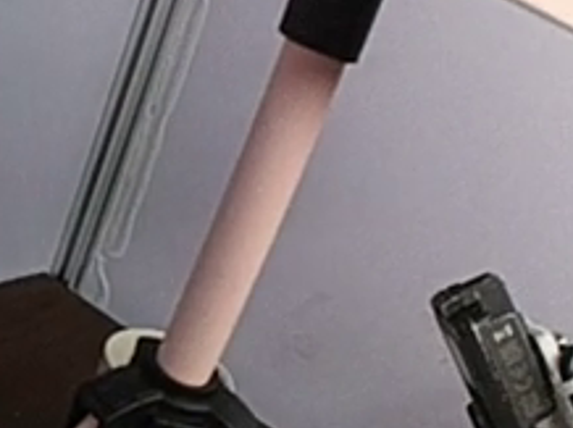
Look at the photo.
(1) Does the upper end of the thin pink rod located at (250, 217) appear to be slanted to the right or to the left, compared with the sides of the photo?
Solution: To the right
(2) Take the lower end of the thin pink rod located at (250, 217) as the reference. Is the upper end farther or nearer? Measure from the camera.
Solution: Nearer
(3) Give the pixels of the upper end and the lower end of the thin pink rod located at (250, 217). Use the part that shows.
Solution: (320, 54) and (175, 378)
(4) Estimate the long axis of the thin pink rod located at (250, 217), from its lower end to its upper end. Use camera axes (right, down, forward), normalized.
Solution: [0.41, -0.87, -0.28]
